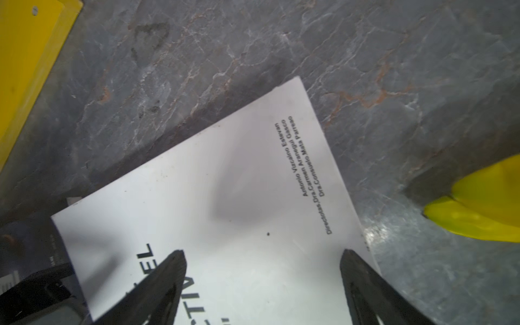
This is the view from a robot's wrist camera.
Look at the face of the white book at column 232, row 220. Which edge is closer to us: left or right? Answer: right
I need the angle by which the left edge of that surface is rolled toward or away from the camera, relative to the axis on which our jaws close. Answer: away by 14 degrees
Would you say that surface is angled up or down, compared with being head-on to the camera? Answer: down
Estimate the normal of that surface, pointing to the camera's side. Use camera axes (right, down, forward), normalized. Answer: [-0.25, 0.10, -0.96]
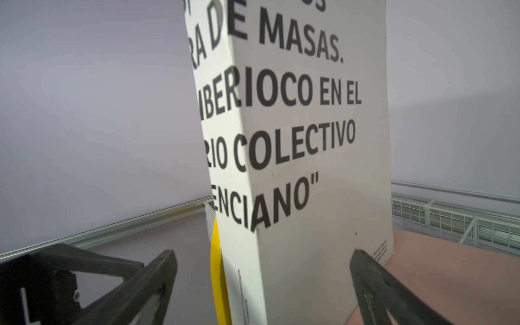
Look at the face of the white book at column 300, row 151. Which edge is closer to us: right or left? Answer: left
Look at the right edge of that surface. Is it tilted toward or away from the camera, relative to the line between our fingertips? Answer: away
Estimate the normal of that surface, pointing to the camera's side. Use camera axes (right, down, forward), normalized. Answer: [0.60, 0.05, -0.80]
